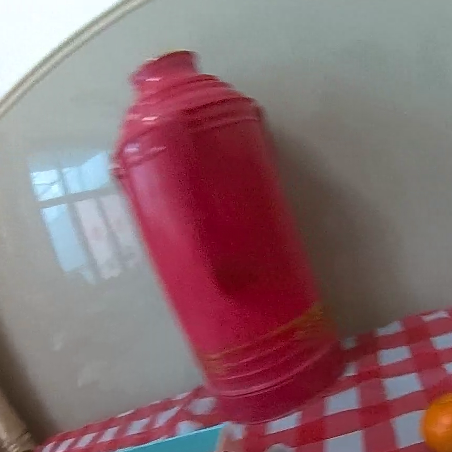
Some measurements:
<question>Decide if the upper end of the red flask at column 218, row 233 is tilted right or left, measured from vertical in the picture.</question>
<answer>Left.</answer>
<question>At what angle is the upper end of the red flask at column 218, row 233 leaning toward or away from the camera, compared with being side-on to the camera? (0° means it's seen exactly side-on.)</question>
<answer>4 degrees toward.</answer>
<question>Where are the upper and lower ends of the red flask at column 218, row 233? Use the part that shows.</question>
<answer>column 168, row 53 and column 287, row 412</answer>
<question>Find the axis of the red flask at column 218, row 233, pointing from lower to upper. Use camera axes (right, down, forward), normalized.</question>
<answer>(-0.33, -0.94, -0.05)</answer>
